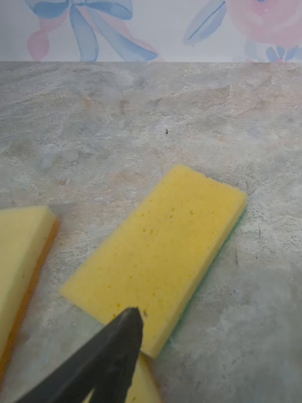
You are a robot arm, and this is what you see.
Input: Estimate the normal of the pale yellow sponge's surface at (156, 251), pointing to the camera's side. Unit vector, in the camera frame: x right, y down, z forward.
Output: (-0.25, -0.61, -0.75)
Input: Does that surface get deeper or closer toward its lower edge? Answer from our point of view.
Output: closer
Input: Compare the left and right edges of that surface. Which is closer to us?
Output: the right edge
